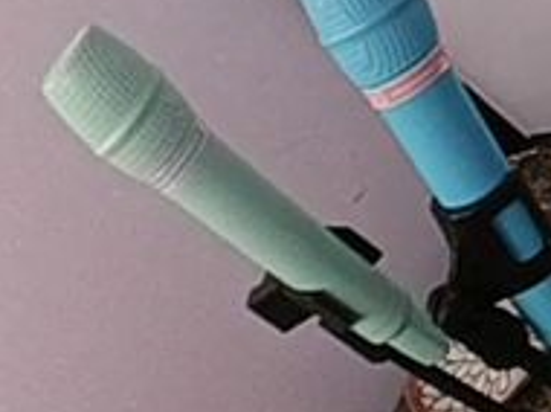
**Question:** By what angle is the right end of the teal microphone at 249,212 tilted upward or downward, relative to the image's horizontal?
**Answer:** Down by 38°.

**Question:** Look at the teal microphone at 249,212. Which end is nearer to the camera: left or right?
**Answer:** Left.

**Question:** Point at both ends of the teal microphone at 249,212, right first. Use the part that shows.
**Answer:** 446,353 and 62,54

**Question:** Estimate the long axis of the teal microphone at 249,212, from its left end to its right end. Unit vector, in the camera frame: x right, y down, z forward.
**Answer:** x=0.75, y=0.55, z=0.37

